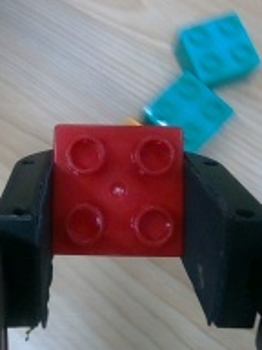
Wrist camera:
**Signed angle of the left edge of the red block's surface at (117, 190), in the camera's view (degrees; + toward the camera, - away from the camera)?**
4

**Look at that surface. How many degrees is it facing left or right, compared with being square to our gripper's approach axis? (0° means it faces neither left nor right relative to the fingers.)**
Left by 3 degrees.

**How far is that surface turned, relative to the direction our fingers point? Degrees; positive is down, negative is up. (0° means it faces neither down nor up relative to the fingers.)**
-19

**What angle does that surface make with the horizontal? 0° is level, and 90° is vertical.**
14 degrees.

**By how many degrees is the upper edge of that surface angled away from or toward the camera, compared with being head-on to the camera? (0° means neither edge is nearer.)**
Toward by 2 degrees.

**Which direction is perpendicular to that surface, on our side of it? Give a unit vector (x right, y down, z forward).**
(0.10, 0.00, -1.00)

